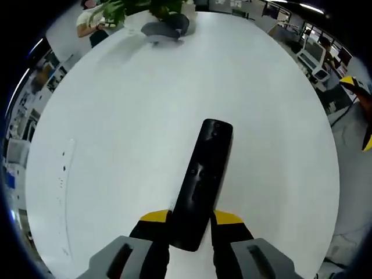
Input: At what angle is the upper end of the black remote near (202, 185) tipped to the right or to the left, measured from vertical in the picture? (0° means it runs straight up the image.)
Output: 17 degrees to the right
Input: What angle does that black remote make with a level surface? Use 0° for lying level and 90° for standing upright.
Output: 2 degrees
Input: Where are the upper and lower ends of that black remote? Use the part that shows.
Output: (220, 120) and (180, 248)
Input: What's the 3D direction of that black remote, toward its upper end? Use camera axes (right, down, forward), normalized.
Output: [0.32, -0.87, 0.38]
